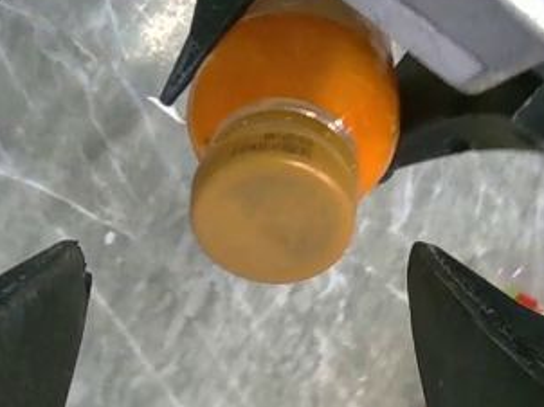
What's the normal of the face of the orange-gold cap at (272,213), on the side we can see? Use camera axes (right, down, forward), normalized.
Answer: x=-0.10, y=0.60, z=-0.79
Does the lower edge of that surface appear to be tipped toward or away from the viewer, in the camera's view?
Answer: Away
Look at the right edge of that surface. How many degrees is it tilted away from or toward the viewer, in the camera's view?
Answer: 7 degrees toward
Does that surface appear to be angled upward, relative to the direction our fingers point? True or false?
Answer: True
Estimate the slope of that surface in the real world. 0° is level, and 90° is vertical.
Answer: 40 degrees
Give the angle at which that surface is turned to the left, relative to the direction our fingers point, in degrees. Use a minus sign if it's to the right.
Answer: 6
